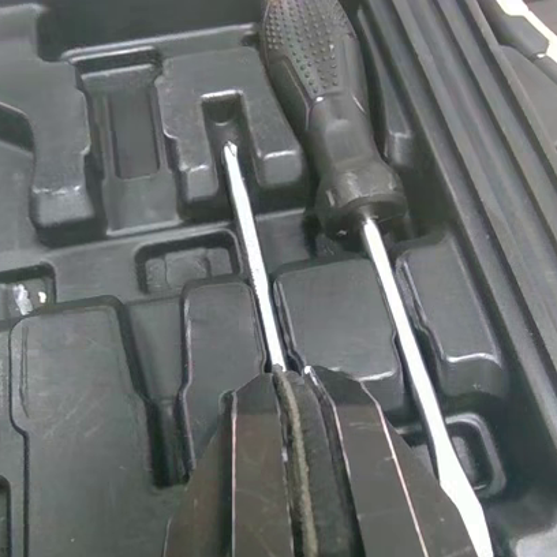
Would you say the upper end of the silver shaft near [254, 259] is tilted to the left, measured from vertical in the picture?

yep

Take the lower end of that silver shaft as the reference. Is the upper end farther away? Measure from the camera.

yep

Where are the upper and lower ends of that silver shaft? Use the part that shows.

[226, 143] and [280, 370]

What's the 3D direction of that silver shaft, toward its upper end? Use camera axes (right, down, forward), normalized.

x=-0.20, y=-0.79, z=0.58

